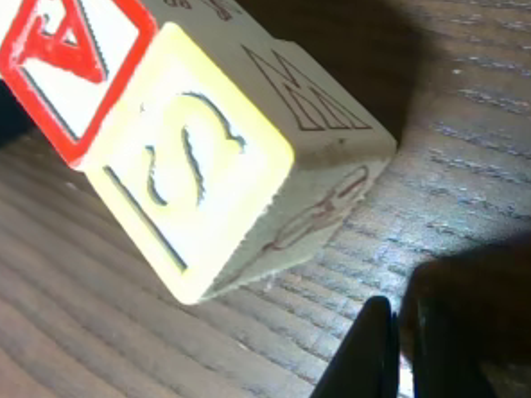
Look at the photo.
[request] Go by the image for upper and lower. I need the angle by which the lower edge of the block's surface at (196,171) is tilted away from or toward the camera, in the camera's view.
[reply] away from the camera by 5 degrees
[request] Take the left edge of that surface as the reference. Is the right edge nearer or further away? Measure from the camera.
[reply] nearer
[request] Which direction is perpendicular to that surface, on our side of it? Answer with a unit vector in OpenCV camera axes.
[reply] (-0.61, 0.10, -0.78)
